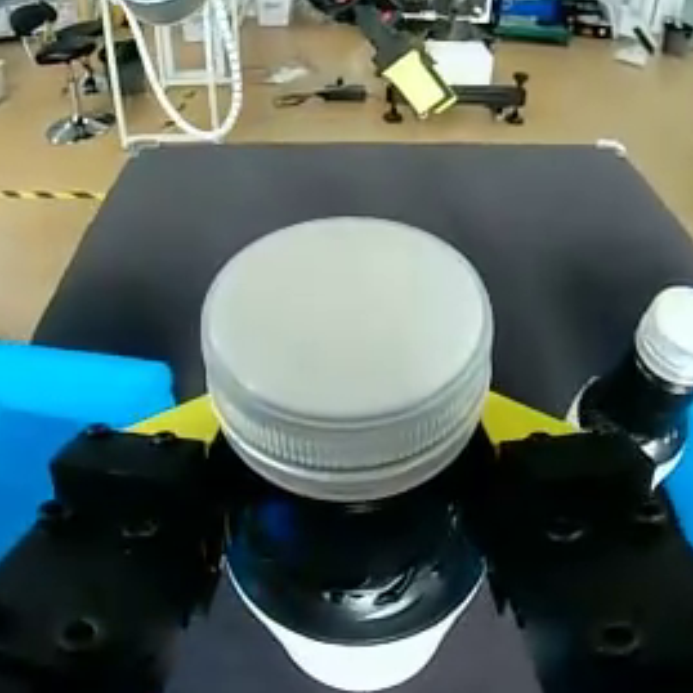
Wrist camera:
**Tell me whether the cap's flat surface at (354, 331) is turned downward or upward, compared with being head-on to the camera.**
Upward

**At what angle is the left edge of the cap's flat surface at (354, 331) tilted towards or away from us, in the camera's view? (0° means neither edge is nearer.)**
Towards us by 1°

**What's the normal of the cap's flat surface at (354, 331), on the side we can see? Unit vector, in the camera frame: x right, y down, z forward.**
(0.00, -0.57, -0.82)

